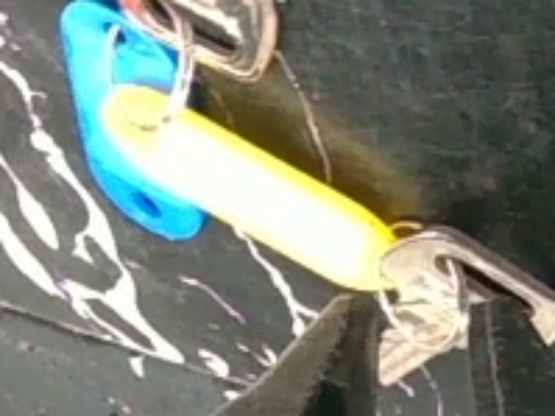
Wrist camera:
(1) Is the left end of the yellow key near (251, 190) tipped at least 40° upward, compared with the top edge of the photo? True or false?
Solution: False.
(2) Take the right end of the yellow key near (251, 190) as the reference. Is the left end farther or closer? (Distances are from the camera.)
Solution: Farther.
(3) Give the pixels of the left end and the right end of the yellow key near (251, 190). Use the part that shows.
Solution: (99, 106) and (398, 270)
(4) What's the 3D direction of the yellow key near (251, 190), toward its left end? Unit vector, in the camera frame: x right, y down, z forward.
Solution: [-0.84, -0.47, 0.28]
